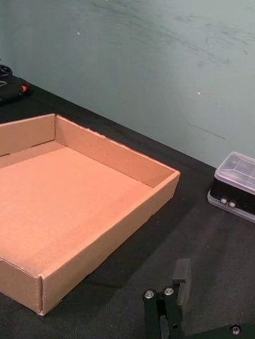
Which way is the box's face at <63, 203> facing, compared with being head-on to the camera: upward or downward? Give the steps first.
Normal (right, down, forward): x=0.14, y=-0.84, z=-0.53
Result: Upward
